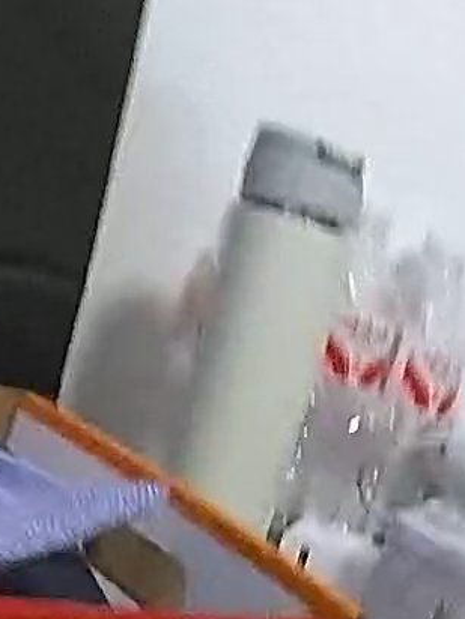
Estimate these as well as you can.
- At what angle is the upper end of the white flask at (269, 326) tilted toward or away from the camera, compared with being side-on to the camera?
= toward the camera by 2°
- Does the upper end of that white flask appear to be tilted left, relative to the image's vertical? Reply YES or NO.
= NO
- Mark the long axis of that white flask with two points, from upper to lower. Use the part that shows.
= (314, 134) and (216, 519)
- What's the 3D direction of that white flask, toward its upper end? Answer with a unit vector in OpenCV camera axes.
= x=0.27, y=-0.96, z=-0.03
